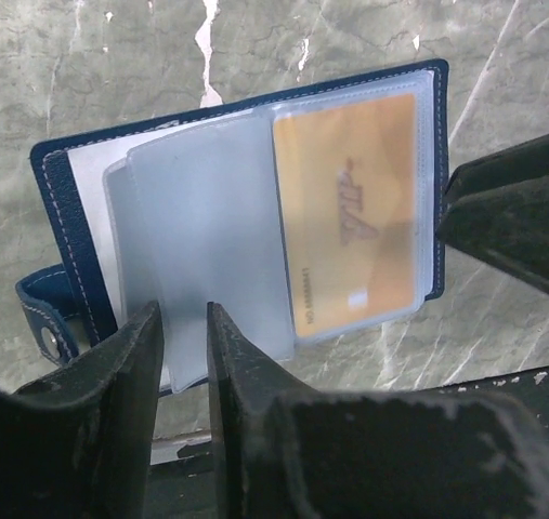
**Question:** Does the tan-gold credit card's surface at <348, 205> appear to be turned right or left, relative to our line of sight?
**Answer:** right

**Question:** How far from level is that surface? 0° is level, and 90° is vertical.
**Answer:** 6°

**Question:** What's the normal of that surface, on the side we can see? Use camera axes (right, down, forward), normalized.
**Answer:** [0.45, 0.20, -0.87]

